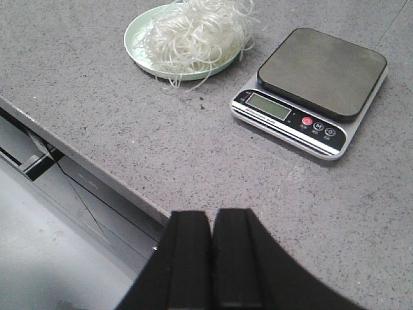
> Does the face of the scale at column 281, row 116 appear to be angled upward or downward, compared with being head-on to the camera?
Upward
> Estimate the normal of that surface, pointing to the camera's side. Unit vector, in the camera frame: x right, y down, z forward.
[-0.05, -0.50, -0.86]
